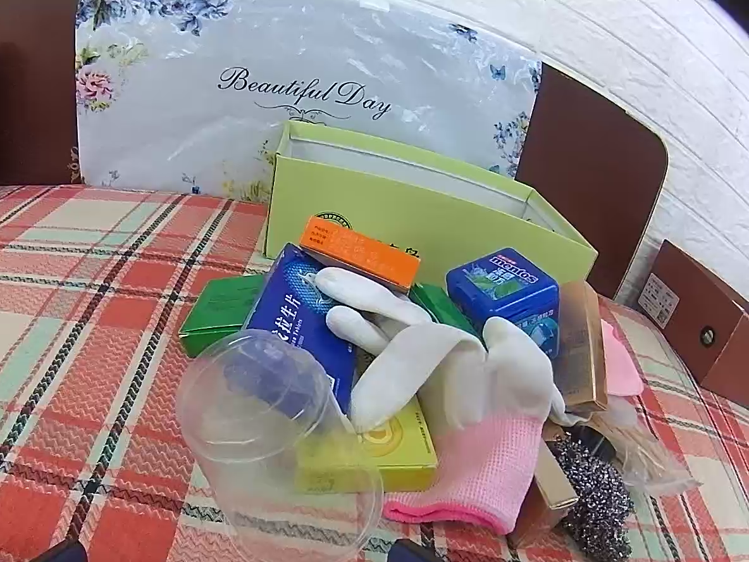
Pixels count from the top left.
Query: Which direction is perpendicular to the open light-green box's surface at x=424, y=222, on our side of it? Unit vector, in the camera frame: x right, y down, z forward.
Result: x=0.07, y=0.51, z=-0.86
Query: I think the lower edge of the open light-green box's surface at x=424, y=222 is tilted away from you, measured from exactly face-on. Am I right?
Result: yep
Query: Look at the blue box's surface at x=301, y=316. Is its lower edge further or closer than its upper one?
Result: closer
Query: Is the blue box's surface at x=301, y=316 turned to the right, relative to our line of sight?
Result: yep
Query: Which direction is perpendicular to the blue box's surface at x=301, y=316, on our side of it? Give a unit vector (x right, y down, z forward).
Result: x=0.58, y=-0.70, z=-0.42
